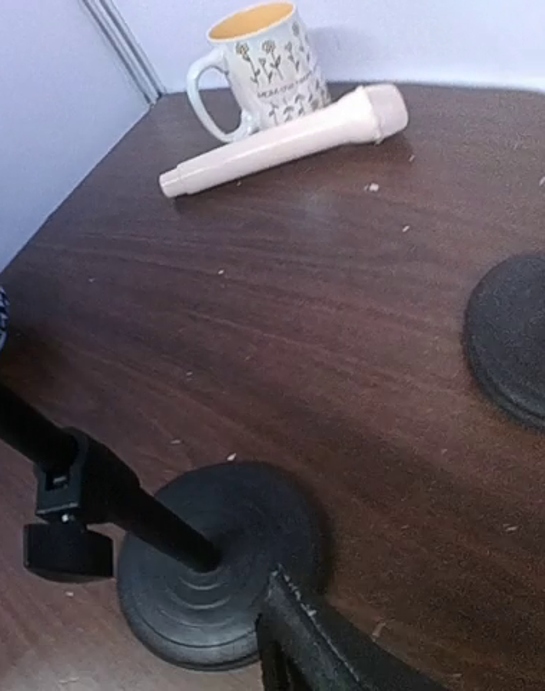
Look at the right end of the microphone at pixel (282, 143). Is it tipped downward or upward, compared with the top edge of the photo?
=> upward
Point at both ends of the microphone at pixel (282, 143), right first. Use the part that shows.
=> (404, 103) and (162, 189)
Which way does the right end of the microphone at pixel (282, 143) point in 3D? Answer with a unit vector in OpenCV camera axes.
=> x=0.95, y=-0.21, z=-0.24
